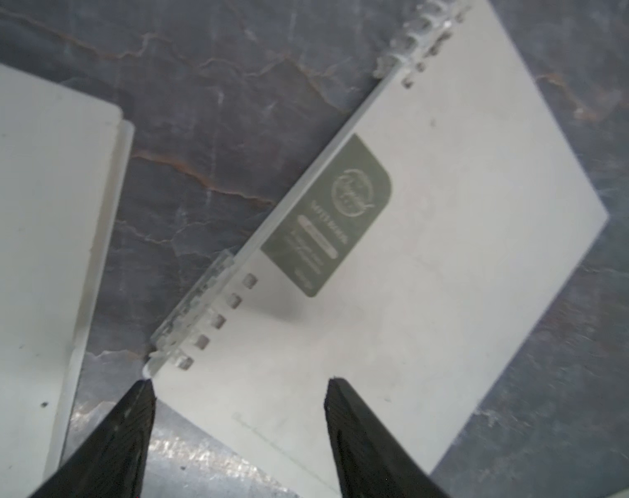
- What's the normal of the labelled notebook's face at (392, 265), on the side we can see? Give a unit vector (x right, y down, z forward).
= x=0.45, y=0.12, z=-0.88
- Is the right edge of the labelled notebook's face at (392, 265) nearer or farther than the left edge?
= Farther.
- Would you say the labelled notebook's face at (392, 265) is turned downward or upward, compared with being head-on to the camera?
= Down.
